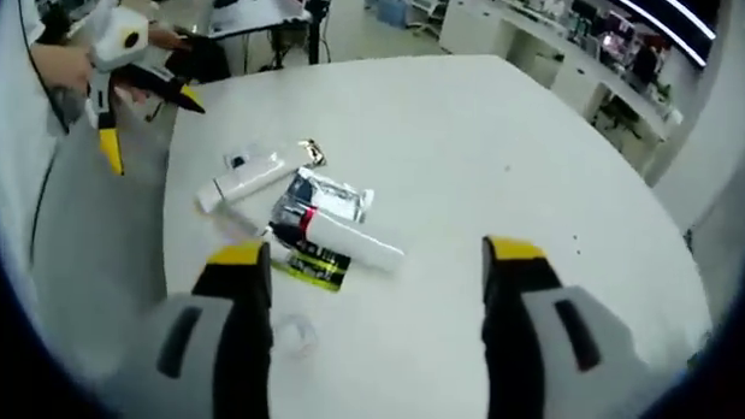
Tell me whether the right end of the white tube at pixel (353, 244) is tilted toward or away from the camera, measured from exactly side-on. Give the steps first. Ends: right (401, 263); left (307, 222)
Axis, left to right (right, down, forward): [0.89, 0.42, 0.18]
Result: Away.
